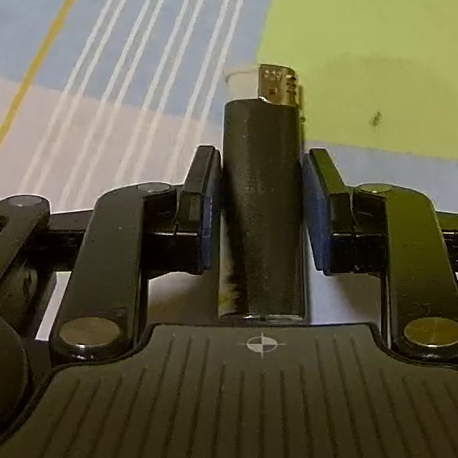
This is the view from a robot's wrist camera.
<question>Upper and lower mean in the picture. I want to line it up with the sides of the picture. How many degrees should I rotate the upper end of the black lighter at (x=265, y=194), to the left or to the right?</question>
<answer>turn it to the right by 3°</answer>
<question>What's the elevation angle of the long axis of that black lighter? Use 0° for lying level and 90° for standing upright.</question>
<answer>15°</answer>
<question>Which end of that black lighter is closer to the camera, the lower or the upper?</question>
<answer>the lower end</answer>
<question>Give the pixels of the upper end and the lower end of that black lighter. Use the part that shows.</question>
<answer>(x=259, y=65) and (x=271, y=322)</answer>
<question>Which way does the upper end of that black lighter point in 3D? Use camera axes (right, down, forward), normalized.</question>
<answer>x=0.00, y=-0.84, z=0.54</answer>
